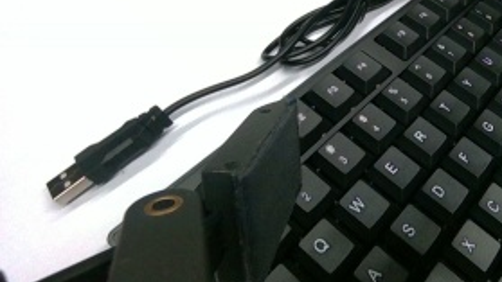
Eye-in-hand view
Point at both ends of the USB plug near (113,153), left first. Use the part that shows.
(51,197) and (166,115)

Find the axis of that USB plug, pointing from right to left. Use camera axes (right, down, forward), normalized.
[-0.74, 0.65, -0.16]

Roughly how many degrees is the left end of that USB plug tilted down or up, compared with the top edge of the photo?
36° down

